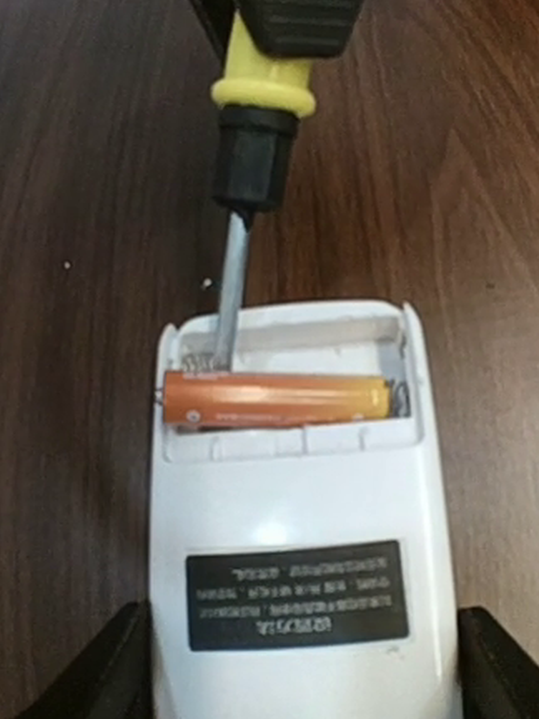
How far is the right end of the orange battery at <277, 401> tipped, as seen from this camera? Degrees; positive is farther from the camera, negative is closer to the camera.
-1

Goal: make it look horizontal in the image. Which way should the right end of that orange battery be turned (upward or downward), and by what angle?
Turn it downward by 1°.

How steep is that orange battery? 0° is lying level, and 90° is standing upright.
7°.

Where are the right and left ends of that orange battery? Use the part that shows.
<391, 397> and <162, 403>

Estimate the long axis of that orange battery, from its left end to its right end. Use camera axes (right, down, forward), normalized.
[1.00, -0.02, -0.03]

